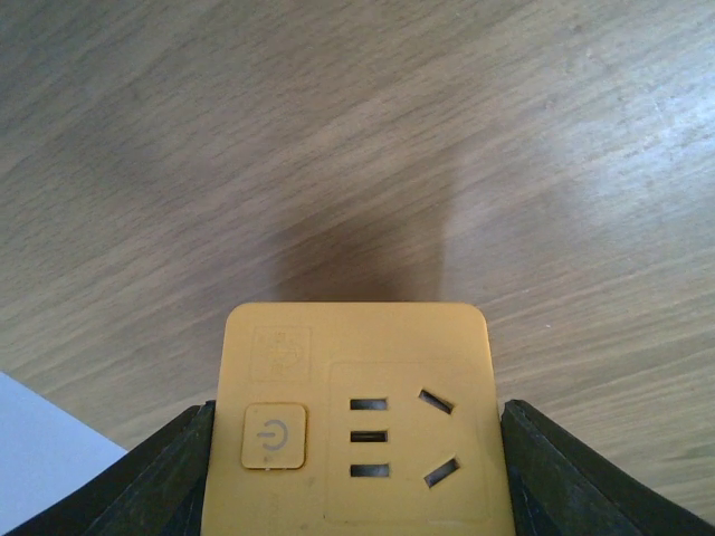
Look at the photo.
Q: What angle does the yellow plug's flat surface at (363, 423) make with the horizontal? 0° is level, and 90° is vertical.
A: 65°.
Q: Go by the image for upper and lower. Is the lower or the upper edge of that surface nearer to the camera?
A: The lower edge.
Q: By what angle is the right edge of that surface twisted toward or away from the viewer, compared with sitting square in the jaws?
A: Away from the viewer by 3°.
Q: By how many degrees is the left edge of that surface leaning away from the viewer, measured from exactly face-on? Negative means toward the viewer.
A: -3
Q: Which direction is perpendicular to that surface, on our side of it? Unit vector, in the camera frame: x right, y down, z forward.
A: x=0.04, y=-0.47, z=-0.88
